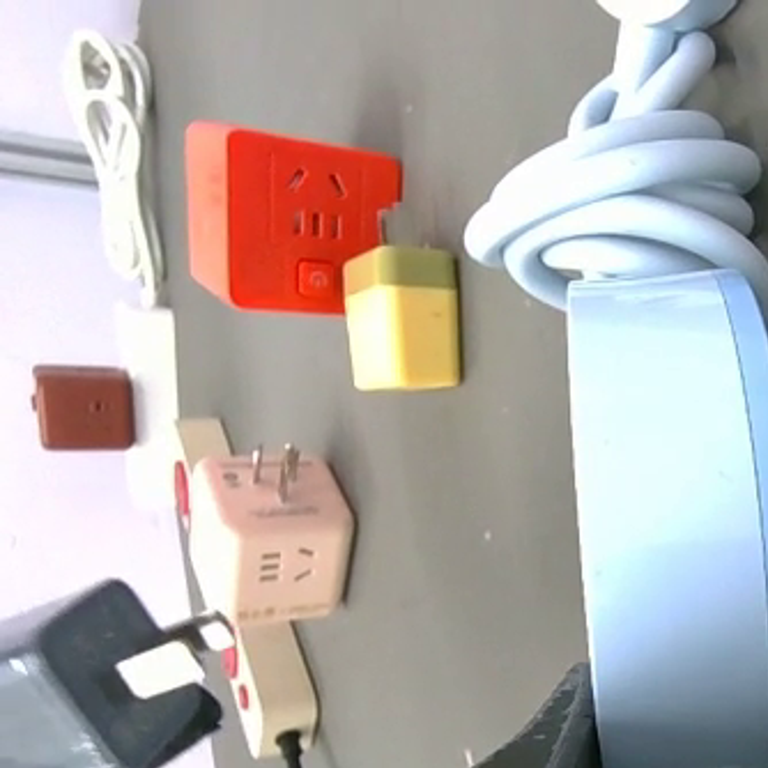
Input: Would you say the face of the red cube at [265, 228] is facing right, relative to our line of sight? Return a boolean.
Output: true
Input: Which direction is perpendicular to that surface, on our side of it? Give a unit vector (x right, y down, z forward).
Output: [0.31, 0.21, -0.93]
